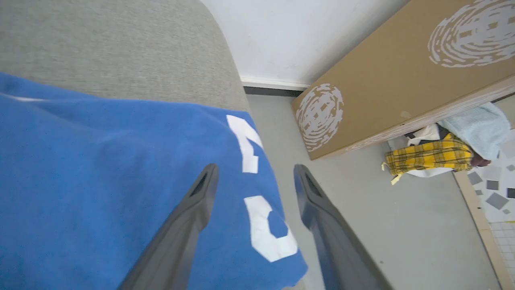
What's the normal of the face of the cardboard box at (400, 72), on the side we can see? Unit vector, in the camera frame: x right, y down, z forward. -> [-0.86, 0.14, -0.49]
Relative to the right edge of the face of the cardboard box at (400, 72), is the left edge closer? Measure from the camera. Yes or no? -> no
